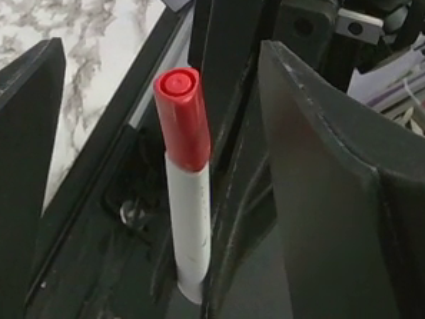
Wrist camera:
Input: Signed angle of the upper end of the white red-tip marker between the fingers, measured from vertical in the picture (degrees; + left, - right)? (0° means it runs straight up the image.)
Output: 3
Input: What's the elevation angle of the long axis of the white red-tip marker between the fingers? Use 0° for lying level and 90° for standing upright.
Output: 44 degrees.
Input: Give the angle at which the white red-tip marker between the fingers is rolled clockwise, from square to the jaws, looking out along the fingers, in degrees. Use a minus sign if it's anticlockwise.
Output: -2
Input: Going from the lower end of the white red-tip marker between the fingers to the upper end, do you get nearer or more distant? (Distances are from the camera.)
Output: Nearer.
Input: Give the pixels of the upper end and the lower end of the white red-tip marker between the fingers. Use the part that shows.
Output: (183, 68) and (195, 302)
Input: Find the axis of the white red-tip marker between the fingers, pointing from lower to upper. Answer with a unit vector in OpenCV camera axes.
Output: x=0.00, y=-0.55, z=-0.83
